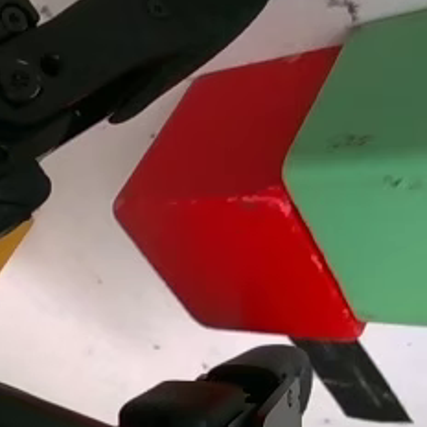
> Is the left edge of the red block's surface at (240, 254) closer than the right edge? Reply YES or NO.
NO
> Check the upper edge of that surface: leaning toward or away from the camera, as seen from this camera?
toward
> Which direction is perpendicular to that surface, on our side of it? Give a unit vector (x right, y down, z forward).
(-0.40, 0.71, -0.58)
